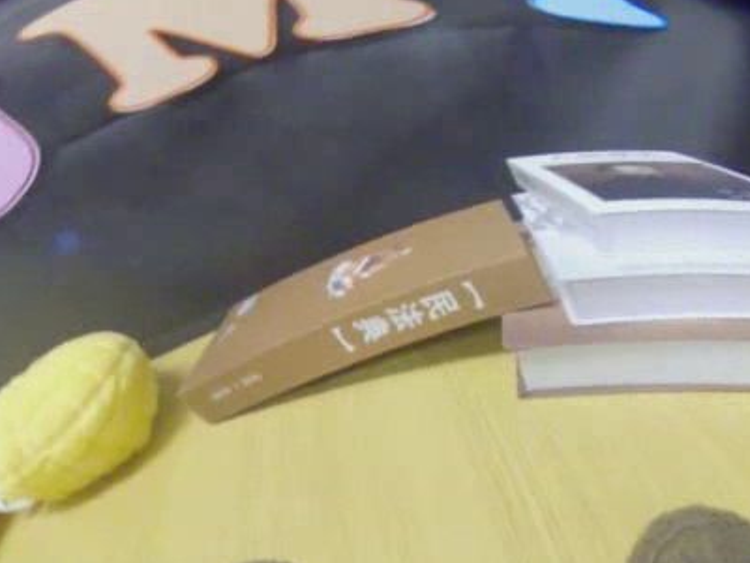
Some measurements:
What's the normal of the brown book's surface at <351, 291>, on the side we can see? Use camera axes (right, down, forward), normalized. x=-0.52, y=-0.80, z=-0.31
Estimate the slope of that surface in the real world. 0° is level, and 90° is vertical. 8°.
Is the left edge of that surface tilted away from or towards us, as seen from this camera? Away.
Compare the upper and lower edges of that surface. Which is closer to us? Lower.
